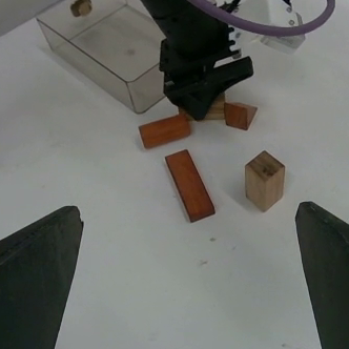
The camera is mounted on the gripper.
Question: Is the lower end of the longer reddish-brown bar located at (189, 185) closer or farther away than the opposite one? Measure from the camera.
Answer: Closer.

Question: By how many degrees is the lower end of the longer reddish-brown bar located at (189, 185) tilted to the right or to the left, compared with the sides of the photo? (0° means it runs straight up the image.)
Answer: 23° right.

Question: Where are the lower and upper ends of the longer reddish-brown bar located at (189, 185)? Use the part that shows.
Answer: (203, 218) and (176, 152)

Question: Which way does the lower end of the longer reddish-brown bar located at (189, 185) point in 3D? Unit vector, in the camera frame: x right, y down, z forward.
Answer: [0.30, 0.76, -0.57]

